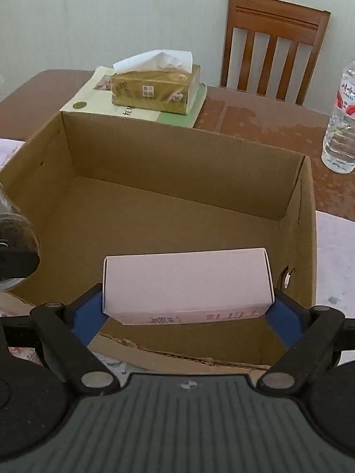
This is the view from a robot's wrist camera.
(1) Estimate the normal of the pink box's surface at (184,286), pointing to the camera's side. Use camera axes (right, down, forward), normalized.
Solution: x=0.01, y=-0.52, z=-0.85
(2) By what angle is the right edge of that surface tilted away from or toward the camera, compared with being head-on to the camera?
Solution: Away by 2 degrees.
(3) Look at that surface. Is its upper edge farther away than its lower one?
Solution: Yep.
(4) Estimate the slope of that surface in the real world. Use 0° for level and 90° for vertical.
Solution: 5 degrees.
